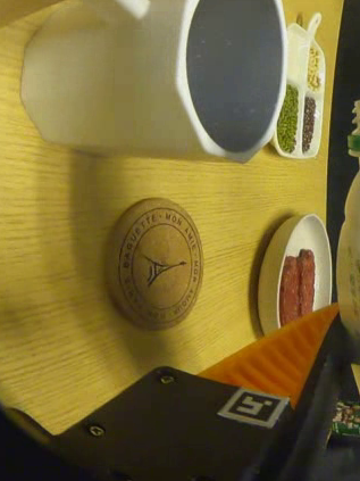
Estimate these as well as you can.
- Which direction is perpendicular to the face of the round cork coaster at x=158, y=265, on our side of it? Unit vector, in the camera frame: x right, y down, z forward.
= [0.79, 0.05, -0.61]
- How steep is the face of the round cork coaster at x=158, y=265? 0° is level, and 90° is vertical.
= 1 deg.
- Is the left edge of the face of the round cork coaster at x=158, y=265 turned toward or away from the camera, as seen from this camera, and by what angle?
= Toward by 49 deg.
